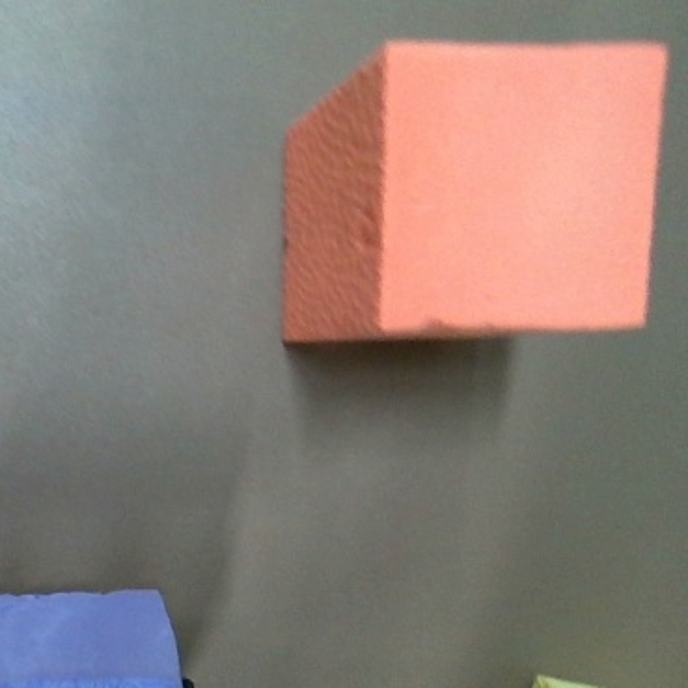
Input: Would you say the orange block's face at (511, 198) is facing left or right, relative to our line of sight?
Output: right
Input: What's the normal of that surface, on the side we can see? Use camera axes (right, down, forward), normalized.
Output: [0.39, -0.01, -0.92]
